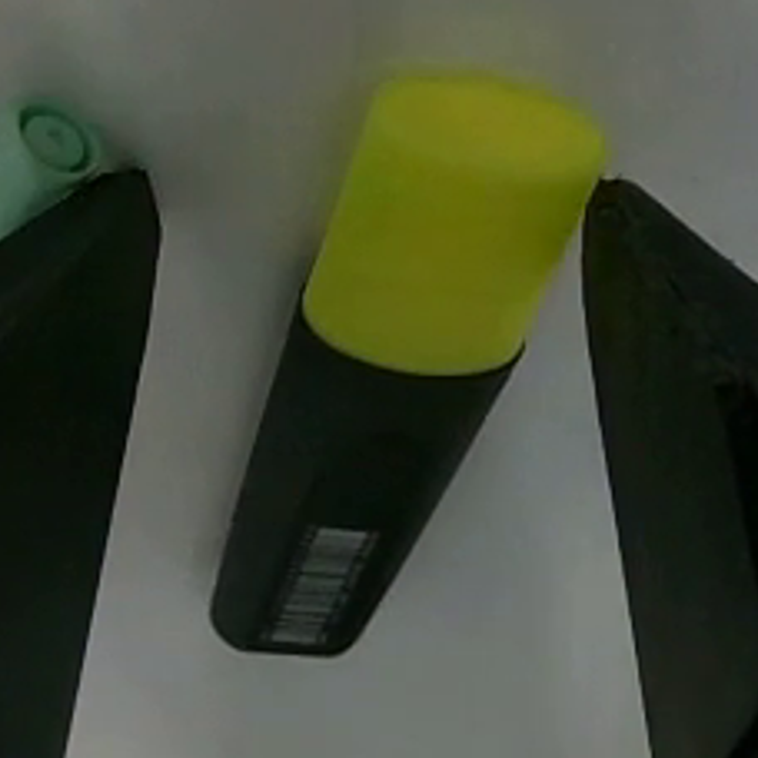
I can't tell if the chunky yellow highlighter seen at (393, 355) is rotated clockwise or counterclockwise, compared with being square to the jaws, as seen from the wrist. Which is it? clockwise
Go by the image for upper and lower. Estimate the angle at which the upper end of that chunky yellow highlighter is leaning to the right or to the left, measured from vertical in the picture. to the right by 22°
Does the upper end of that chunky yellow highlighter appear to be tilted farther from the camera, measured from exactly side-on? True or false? false
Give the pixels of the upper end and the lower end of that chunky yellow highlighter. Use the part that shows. (504, 76) and (271, 661)
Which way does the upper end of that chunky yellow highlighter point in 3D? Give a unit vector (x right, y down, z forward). x=0.26, y=-0.64, z=-0.73
